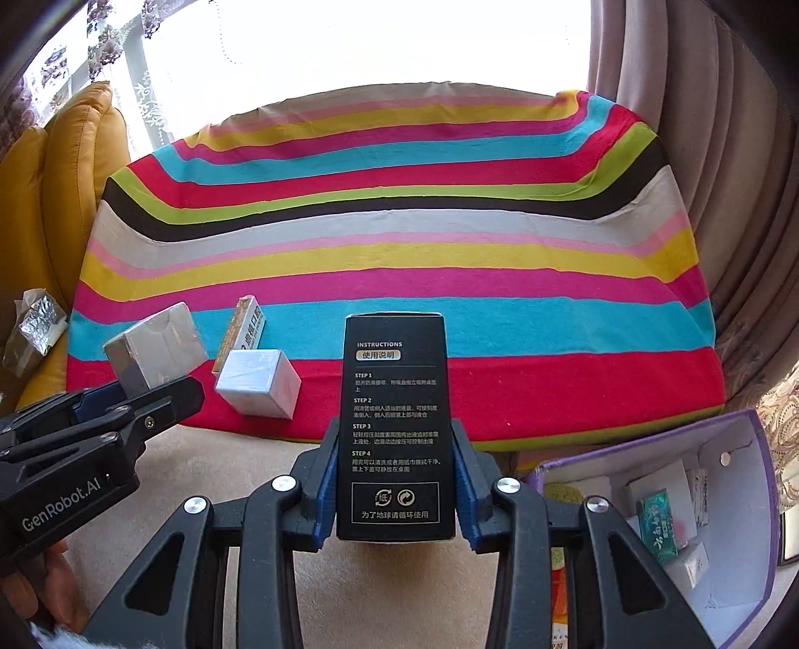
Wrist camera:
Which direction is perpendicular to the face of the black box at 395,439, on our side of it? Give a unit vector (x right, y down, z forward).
[0.04, -0.55, -0.83]
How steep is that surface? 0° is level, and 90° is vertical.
10°
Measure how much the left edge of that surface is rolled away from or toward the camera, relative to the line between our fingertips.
1° toward
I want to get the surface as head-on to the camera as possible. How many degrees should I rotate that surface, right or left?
turn it 2° left
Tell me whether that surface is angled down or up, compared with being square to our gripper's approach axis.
up
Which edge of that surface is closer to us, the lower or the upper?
lower
